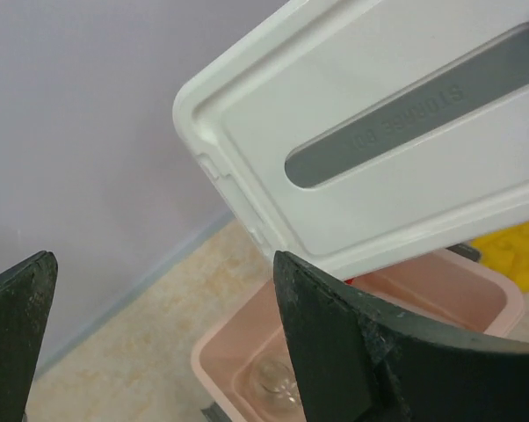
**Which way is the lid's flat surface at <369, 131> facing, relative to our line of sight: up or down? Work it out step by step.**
Normal (right, down, forward): x=-0.14, y=0.44, z=-0.88
Result: Down.

